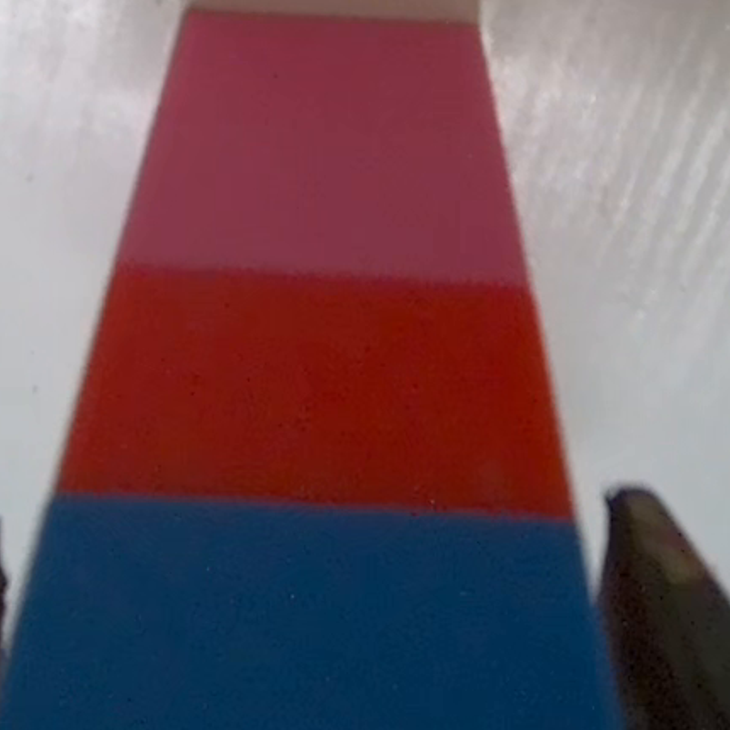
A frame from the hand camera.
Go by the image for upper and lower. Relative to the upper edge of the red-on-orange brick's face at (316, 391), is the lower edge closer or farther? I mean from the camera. Closer
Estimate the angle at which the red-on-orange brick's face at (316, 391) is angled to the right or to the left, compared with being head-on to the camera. 6 degrees to the right
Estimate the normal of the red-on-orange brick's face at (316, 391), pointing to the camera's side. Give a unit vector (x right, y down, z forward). [0.10, -0.66, -0.75]
